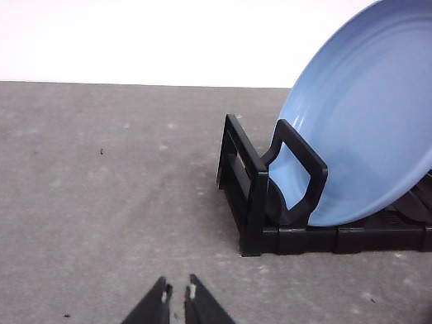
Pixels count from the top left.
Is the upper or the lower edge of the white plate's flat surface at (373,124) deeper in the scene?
upper
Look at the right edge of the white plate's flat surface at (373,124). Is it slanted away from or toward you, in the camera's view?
toward
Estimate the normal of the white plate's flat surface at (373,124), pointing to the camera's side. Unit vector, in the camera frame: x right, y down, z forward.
x=-0.88, y=-0.34, z=-0.33
